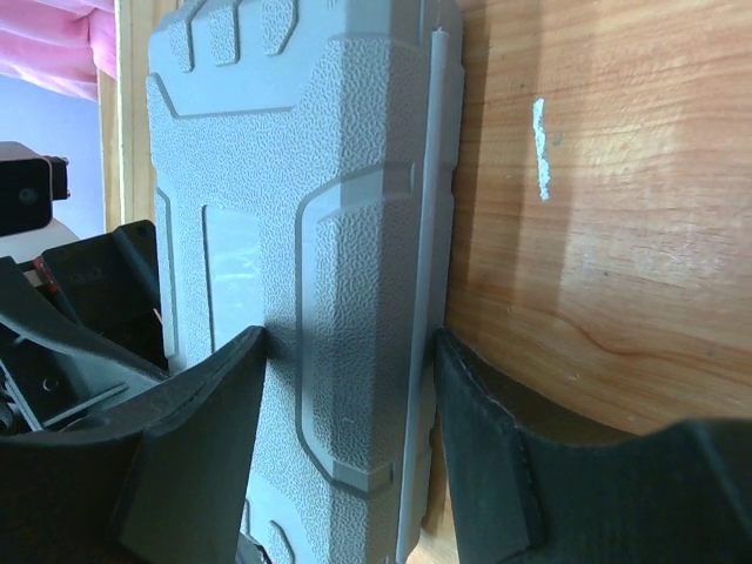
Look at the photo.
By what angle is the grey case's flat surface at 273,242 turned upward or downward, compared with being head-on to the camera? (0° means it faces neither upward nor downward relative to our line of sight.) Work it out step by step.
Normal (right, down, forward): x=-0.63, y=0.17, z=-0.75
Result: 10 degrees down
